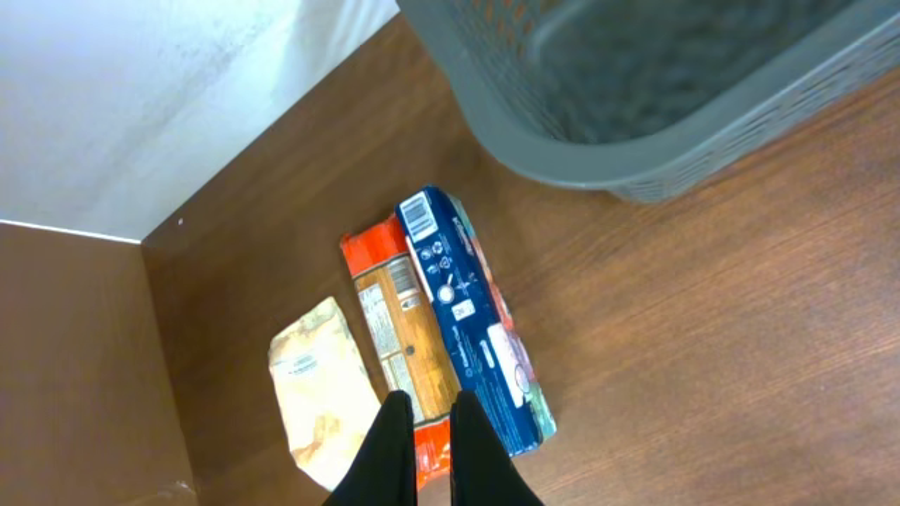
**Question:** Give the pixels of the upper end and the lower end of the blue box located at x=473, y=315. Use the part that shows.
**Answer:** x=420, y=189 and x=530, y=450

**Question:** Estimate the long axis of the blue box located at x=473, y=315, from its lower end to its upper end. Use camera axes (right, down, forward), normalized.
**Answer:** [-0.37, -0.87, 0.33]

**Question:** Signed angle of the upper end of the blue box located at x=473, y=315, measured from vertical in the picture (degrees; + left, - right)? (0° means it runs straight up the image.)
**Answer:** 23

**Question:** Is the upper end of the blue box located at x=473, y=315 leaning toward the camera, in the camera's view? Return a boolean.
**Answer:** false

